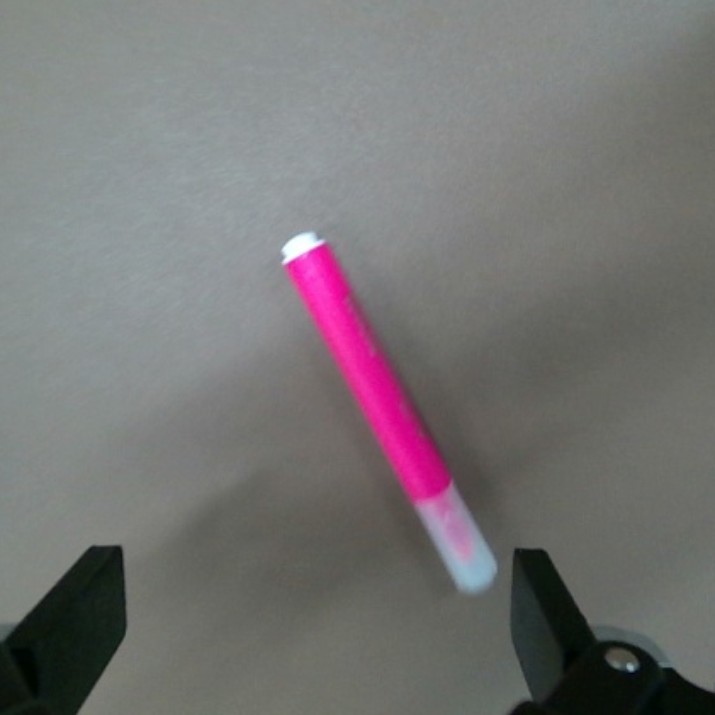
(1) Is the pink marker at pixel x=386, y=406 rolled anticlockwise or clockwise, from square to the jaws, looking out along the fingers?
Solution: Anticlockwise.
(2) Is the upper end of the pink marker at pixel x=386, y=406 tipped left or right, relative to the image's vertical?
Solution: Left.
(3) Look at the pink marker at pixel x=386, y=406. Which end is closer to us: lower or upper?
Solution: Upper.
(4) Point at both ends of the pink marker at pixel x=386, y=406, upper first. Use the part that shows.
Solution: x=294, y=237 and x=486, y=588
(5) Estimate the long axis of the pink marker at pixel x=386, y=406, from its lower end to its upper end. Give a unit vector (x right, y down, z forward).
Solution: [-0.47, -0.87, -0.15]
